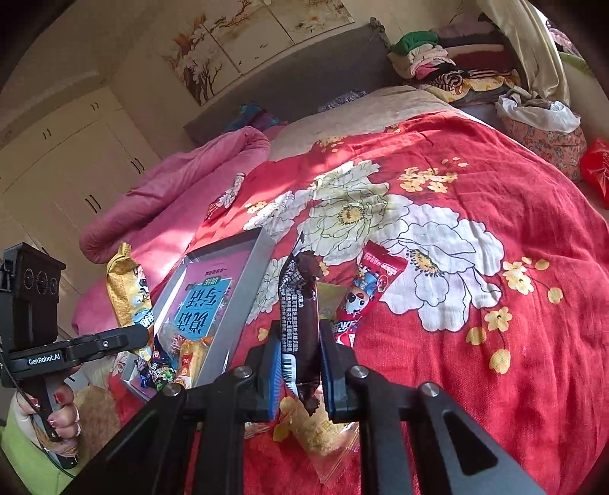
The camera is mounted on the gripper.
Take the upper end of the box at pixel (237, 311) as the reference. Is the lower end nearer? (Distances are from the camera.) yep
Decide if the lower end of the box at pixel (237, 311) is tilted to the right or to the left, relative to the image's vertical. to the left
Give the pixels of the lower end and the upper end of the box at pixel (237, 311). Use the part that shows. (207, 391) and (270, 231)
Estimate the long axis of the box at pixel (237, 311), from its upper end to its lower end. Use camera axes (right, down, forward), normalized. [-0.19, 0.69, -0.69]
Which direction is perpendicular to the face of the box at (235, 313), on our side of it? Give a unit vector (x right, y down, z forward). [0.87, -0.21, -0.45]
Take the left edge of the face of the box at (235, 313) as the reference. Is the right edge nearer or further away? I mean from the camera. further away
